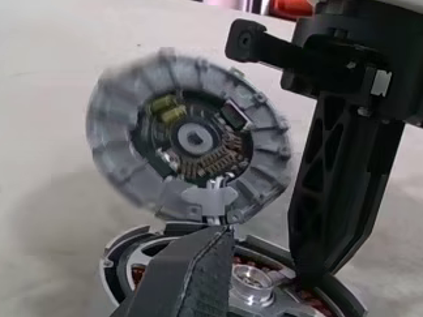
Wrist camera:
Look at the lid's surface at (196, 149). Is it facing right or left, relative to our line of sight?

right

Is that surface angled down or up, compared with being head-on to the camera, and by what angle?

up by 6°

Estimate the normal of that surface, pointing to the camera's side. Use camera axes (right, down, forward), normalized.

(0.18, -0.08, -0.98)

